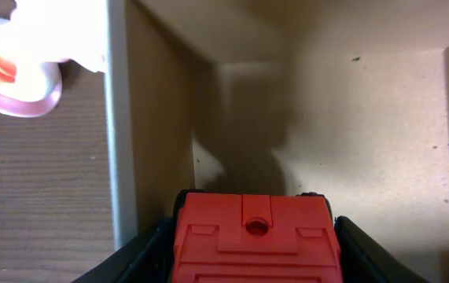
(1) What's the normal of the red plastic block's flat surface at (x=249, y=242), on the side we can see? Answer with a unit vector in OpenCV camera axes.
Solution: x=-0.05, y=-0.61, z=-0.79
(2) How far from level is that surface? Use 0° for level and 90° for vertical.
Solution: 38°
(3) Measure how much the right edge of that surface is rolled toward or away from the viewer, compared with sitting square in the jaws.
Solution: 1° away from the viewer
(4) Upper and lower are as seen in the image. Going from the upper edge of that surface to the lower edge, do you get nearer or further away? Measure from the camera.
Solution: nearer
